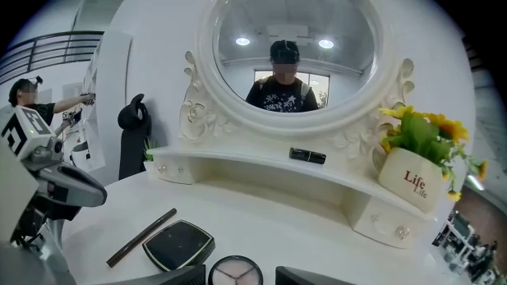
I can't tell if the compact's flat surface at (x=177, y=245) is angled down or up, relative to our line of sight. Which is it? Up.
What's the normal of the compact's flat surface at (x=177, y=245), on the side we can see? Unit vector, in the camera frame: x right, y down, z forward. [0.09, -0.99, -0.05]
